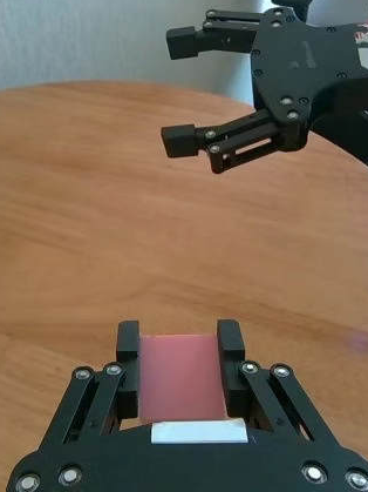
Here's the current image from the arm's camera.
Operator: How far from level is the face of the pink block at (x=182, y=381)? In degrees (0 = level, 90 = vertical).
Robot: 6 degrees.
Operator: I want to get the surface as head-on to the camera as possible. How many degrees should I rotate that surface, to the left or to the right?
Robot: Turn it to the right by 2 degrees.
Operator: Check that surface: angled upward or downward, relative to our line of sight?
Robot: Upward.
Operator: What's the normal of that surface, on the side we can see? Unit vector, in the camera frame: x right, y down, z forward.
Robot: [-0.03, -0.69, -0.73]
